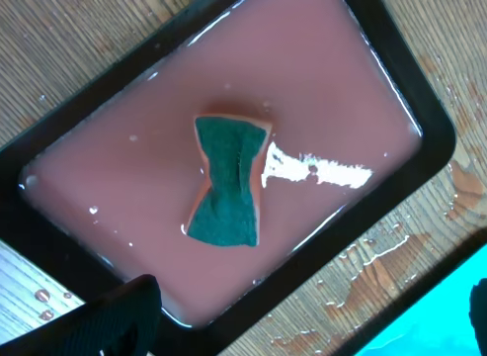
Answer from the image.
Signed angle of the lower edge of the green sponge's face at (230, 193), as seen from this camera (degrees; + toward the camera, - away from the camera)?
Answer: -17
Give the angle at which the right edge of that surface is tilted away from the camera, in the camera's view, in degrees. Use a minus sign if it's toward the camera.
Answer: -3
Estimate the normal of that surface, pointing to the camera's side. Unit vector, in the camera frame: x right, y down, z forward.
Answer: [-0.02, 0.24, -0.97]
